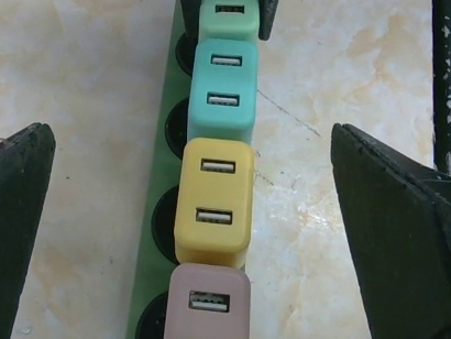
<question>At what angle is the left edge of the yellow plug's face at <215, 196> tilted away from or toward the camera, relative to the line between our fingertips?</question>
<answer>0 deg</answer>
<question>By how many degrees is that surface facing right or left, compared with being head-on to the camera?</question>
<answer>Right by 2 deg</answer>
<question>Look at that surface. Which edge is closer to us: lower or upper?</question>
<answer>Lower</answer>
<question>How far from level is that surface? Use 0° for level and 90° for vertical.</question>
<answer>2 deg</answer>
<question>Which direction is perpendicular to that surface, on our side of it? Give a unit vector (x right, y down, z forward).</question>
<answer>x=0.06, y=-0.32, z=-0.94</answer>
